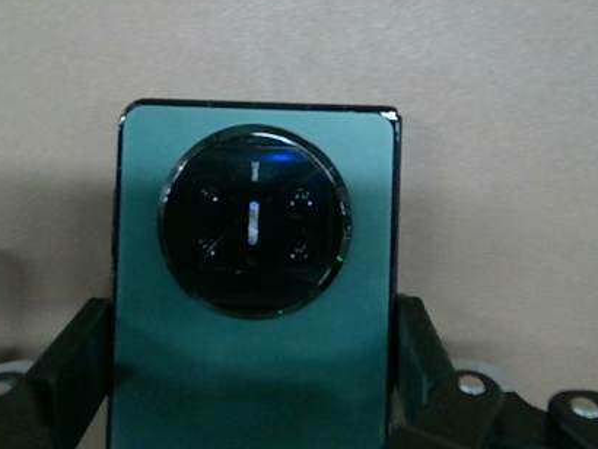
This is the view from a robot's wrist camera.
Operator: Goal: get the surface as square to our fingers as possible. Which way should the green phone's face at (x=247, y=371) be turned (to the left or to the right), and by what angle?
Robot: turn it 1 deg left
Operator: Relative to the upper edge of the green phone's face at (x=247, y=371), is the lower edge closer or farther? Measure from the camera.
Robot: farther
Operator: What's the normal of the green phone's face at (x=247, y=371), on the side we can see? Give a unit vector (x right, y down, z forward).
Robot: x=0.04, y=0.24, z=-0.97
